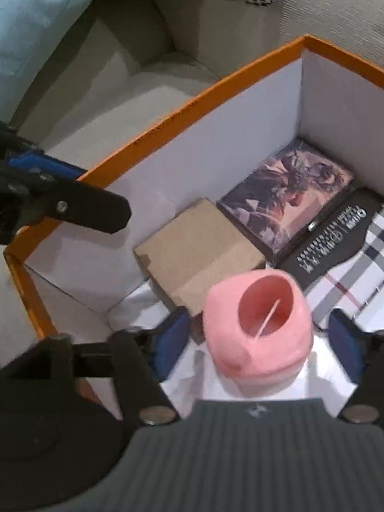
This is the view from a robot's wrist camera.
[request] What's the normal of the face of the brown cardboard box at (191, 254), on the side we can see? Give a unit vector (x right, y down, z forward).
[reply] x=-0.18, y=-0.41, z=-0.90
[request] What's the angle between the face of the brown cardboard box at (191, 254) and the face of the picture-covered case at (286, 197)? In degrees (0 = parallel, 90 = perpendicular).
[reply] 2 degrees
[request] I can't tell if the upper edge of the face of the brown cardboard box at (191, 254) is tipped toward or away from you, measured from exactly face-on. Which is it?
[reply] away from me
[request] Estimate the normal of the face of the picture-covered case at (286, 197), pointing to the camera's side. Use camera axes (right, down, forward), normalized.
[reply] x=-0.20, y=-0.42, z=-0.89
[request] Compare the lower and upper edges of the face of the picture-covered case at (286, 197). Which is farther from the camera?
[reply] the upper edge
